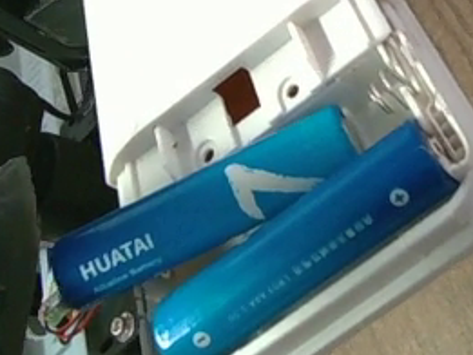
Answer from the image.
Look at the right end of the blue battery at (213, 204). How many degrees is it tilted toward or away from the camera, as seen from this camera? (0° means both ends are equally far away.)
15° toward the camera
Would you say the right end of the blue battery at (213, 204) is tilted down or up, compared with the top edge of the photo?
Up
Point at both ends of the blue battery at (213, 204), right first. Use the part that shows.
(350, 130) and (58, 288)
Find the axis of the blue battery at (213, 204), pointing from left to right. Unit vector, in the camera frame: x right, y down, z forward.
x=0.87, y=-0.44, z=-0.21
